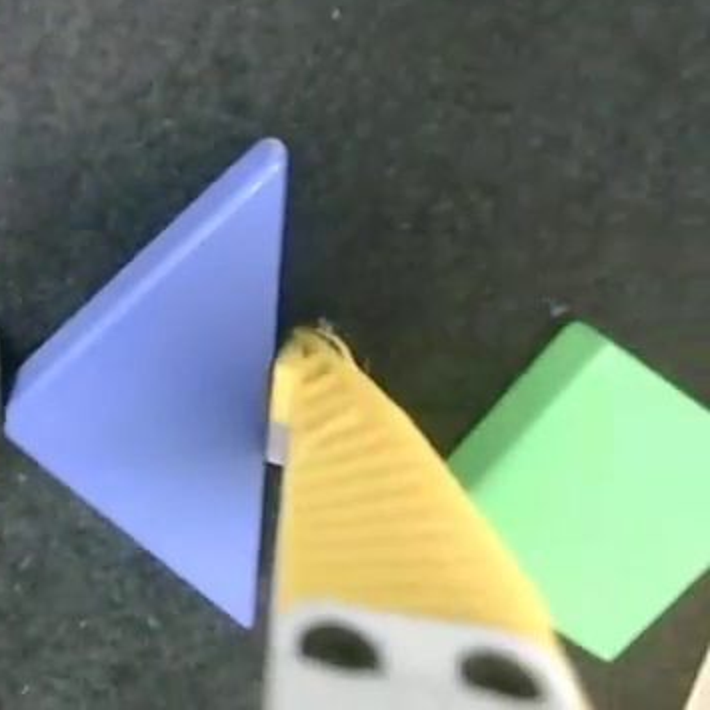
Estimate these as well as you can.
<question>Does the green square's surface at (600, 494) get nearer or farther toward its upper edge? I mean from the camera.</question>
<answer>Nearer.</answer>
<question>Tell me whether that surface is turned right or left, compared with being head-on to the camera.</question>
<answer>Right.</answer>
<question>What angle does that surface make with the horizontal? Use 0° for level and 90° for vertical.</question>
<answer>5°.</answer>
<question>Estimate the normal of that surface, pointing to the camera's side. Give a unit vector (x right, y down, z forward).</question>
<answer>x=0.22, y=0.43, z=-0.87</answer>
